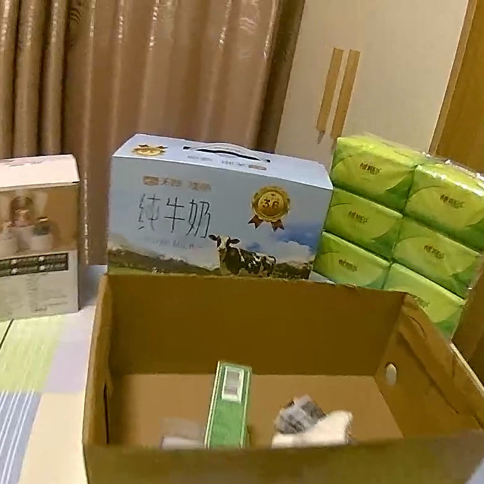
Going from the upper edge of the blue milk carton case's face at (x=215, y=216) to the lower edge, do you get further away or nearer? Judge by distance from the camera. Further away.
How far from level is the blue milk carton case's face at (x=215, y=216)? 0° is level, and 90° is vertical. 88°.
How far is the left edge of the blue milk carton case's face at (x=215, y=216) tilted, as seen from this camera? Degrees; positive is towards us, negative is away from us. -5
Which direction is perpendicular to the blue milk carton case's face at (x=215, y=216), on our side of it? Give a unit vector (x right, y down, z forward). [-0.03, 0.38, -0.92]
